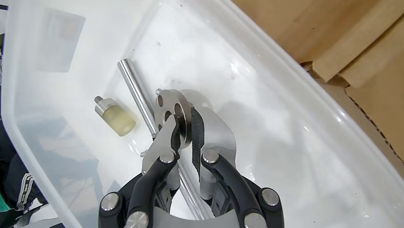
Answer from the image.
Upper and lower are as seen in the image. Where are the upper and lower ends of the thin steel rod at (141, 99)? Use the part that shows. (122, 59) and (157, 136)
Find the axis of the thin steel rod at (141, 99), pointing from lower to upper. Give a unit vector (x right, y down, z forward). [-0.40, -0.91, -0.01]
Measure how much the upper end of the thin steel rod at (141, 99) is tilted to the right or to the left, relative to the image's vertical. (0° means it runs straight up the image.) Left by 24°.
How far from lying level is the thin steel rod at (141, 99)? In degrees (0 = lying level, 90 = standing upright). 2°.
